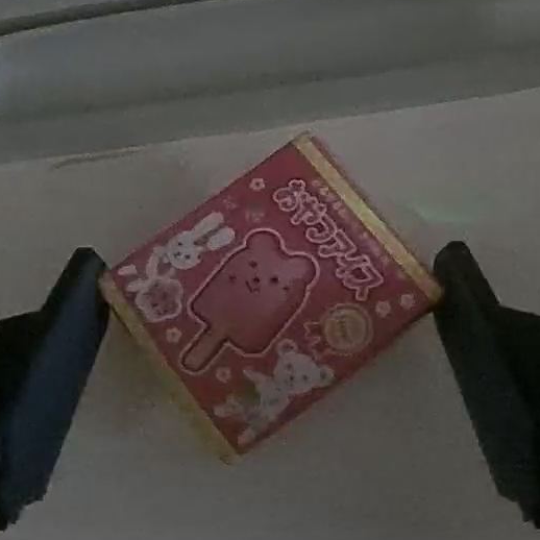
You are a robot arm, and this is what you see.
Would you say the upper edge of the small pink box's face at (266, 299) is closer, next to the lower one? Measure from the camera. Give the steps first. Normal (right, down, forward): x=-0.05, y=-0.26, z=-0.97
Result: no
